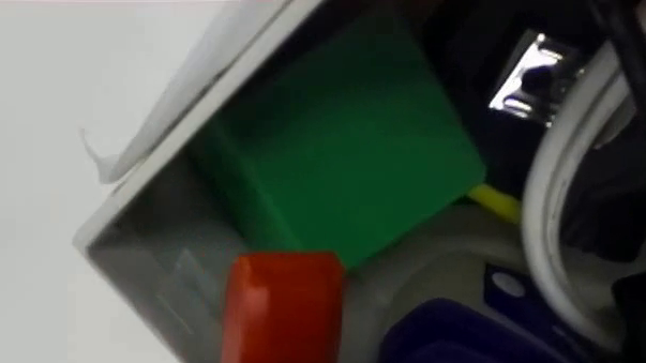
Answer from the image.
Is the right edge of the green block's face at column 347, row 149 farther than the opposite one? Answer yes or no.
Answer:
Yes.
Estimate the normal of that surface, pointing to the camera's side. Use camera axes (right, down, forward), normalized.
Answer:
(0.30, 0.02, -0.95)
